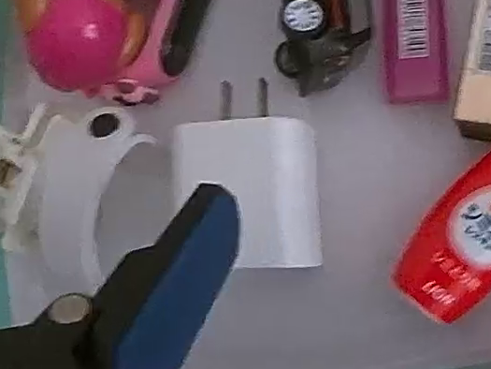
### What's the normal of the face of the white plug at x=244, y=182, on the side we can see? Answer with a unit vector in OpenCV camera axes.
(-0.34, -0.12, -0.93)

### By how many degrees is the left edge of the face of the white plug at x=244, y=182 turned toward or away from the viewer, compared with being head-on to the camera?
away from the viewer by 20 degrees

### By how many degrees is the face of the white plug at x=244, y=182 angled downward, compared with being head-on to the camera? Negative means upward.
-7

